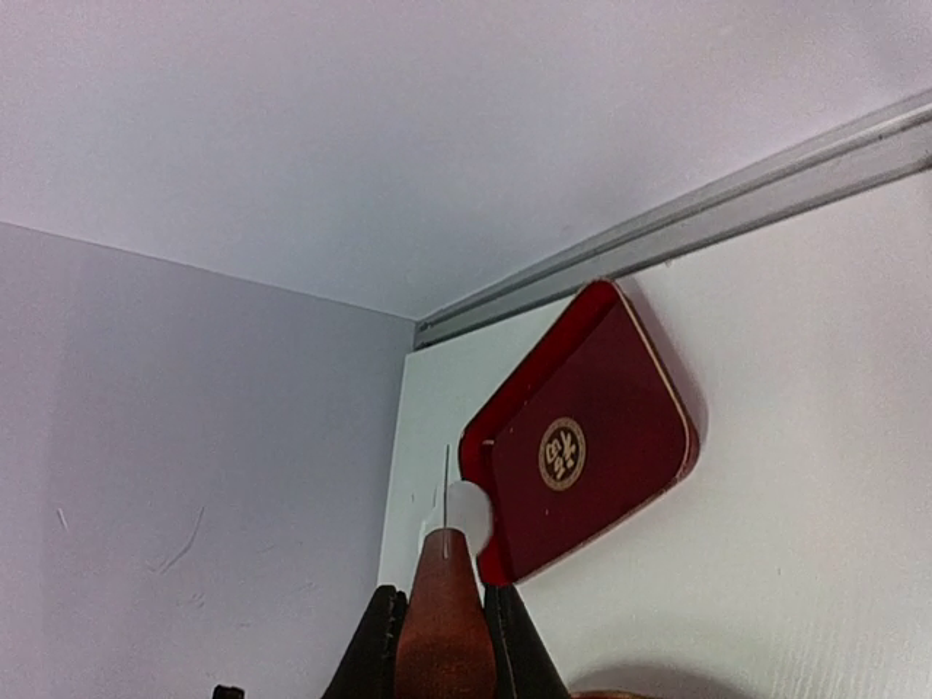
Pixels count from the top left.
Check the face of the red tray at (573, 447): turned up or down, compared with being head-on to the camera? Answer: up
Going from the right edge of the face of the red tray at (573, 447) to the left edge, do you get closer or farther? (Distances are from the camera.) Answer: farther
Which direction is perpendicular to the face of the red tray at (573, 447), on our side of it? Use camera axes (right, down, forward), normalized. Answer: x=-0.88, y=-0.21, z=-0.43
